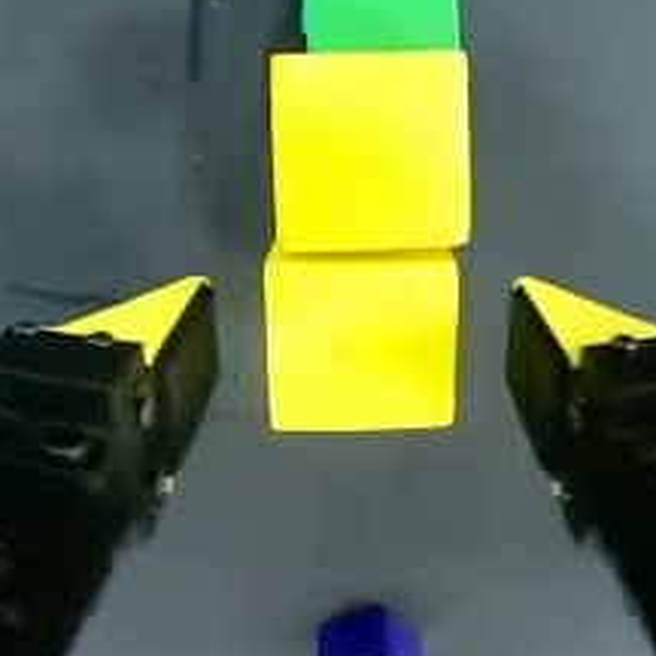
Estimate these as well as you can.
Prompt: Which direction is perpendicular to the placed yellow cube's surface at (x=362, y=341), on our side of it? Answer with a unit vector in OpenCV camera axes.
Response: x=-0.04, y=0.36, z=-0.93

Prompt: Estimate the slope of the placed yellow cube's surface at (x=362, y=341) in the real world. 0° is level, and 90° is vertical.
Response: 1°

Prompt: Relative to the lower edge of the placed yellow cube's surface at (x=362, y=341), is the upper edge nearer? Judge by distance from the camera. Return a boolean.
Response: true

